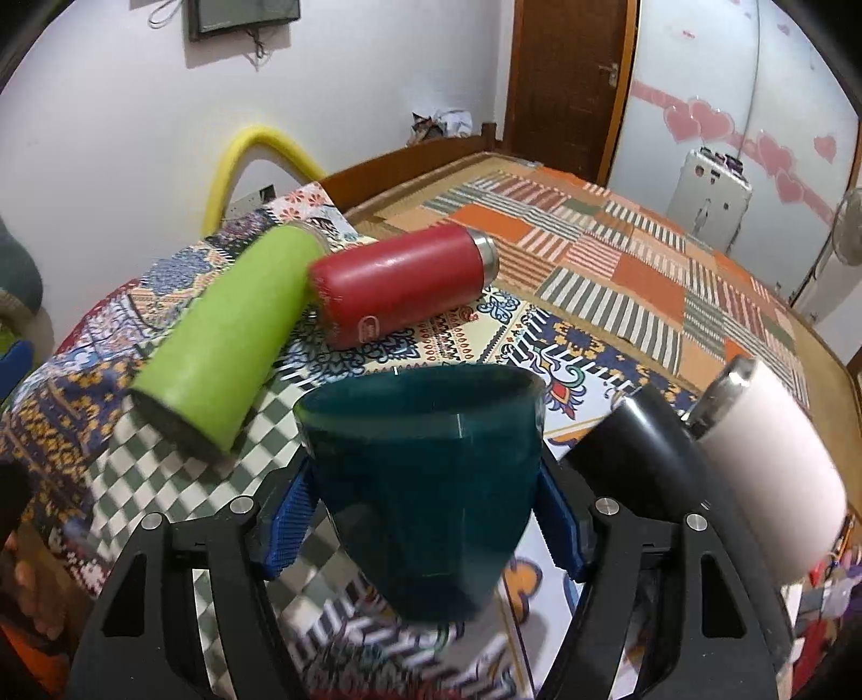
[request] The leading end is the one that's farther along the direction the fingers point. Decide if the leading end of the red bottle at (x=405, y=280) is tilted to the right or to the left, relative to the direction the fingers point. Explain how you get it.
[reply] Ends: right (x=497, y=251); left (x=315, y=313)
Axis, left to right (right, down, forward): (0.85, -0.38, 0.36)
Fingers: (-0.03, -0.23, 0.97)
Result: To the right
